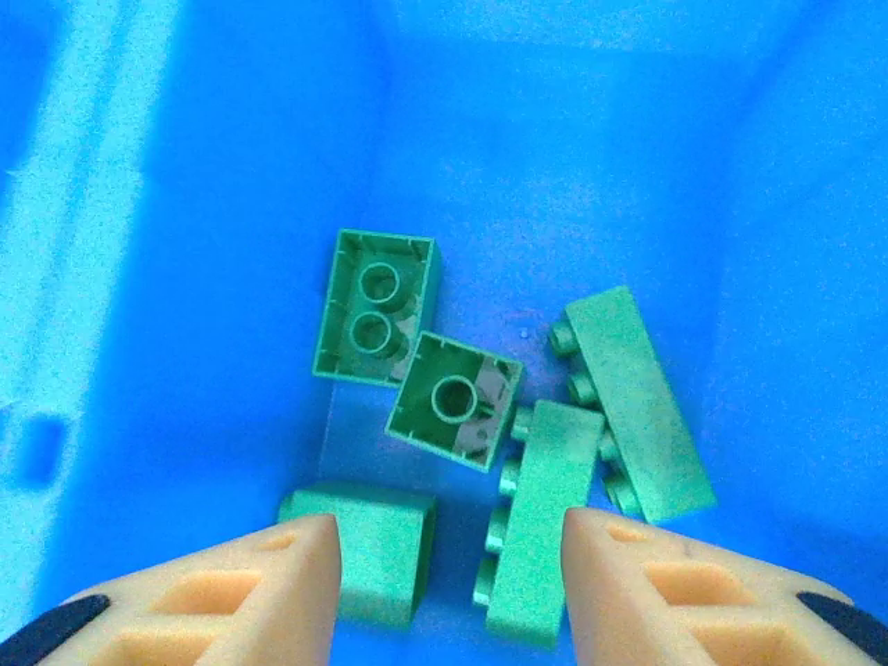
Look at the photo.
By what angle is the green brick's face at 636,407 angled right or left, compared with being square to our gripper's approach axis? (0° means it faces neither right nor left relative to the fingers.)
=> Left by 7 deg
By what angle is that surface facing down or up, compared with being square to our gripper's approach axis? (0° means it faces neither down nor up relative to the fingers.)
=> Up by 36 deg
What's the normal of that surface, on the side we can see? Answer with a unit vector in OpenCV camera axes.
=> x=-0.11, y=-0.19, z=-0.98
